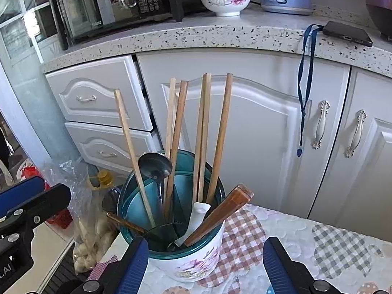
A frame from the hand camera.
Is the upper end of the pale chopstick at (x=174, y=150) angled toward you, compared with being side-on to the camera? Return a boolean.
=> True
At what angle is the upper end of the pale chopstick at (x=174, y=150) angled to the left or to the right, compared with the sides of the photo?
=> 8° right
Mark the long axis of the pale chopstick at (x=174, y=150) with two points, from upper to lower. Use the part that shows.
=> (x=185, y=80) and (x=166, y=219)
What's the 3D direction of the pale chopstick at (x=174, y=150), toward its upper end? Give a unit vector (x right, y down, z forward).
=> x=0.16, y=-0.97, z=-0.20
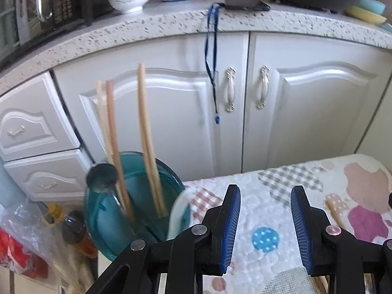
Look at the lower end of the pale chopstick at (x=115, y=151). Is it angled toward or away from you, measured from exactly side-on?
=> Away
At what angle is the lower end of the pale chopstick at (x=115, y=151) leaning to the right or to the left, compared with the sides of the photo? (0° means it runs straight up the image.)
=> 9° right
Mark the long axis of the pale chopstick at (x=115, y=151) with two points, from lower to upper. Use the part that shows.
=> (x=131, y=220) and (x=110, y=80)
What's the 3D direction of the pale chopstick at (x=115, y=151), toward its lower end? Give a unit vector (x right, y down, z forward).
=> x=0.08, y=0.97, z=0.21
